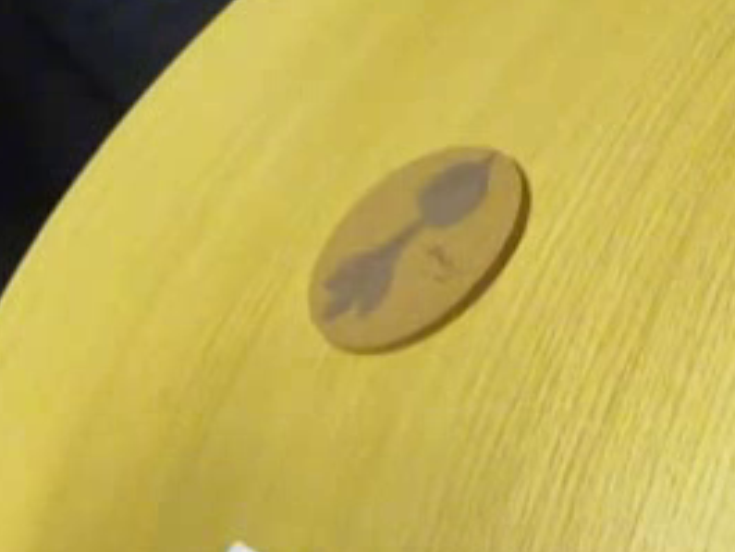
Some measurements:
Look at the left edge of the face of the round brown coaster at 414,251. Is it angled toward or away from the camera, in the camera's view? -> Away from the camera.
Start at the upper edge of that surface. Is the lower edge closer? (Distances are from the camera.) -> Yes.
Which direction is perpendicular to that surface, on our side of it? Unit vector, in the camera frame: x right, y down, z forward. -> x=-0.59, y=-0.56, z=-0.58
